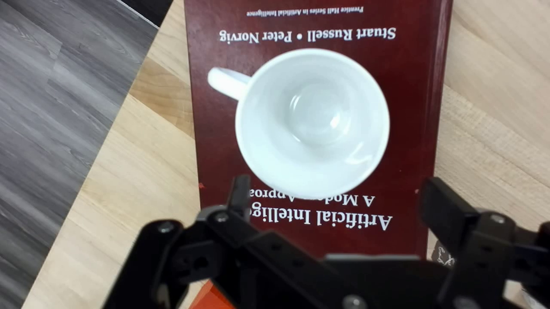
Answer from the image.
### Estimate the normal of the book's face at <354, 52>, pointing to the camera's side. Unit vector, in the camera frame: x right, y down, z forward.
x=-0.17, y=0.21, z=-0.96

